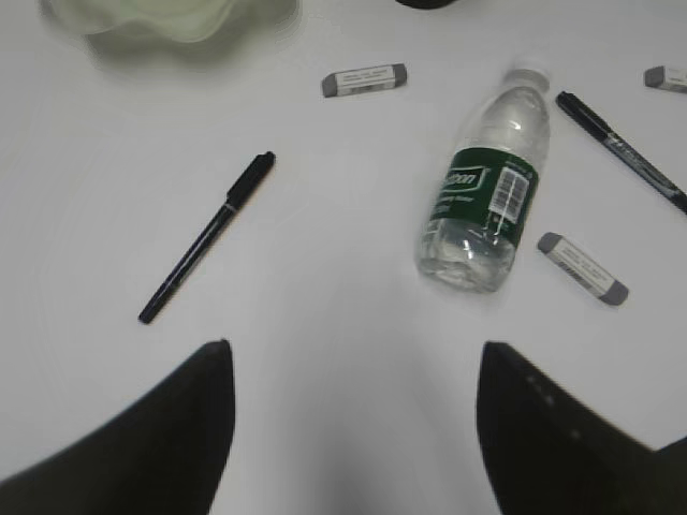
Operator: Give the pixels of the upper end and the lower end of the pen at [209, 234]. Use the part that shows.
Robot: [271, 152] and [142, 322]
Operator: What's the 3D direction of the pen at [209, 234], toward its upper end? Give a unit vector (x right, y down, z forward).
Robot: (0.53, -0.81, 0.24)
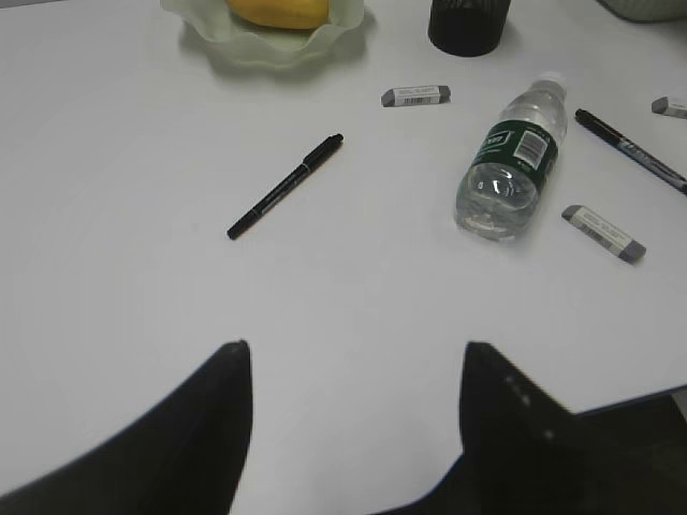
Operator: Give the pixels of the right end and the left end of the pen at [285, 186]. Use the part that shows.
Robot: [341, 135] and [229, 237]
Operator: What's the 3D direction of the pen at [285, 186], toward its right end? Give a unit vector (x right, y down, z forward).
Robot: (0.62, -0.67, 0.41)
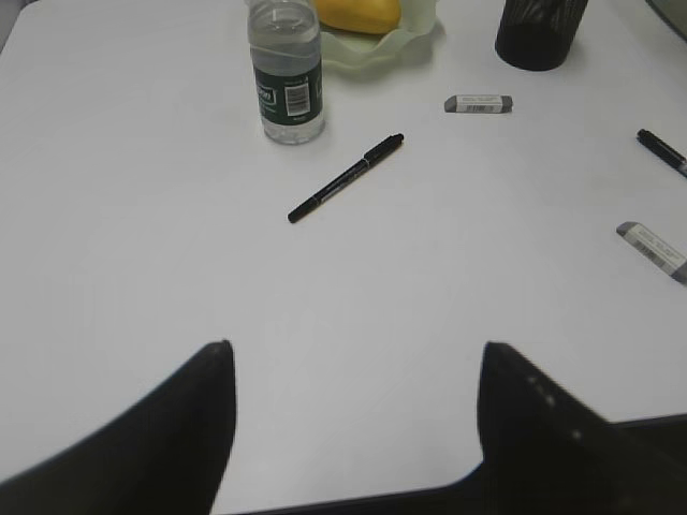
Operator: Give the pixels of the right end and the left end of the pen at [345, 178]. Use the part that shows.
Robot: [402, 135] and [289, 220]
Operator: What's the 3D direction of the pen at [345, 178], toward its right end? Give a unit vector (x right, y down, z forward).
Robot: (0.71, -0.59, 0.38)
